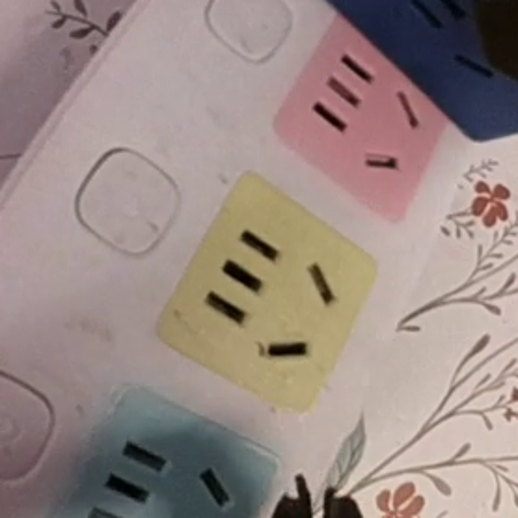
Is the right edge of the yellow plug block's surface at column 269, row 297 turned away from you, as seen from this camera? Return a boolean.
true
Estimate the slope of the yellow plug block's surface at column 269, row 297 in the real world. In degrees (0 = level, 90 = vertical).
7°
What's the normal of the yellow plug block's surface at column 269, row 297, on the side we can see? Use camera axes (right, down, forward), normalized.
x=0.40, y=-0.03, z=-0.91
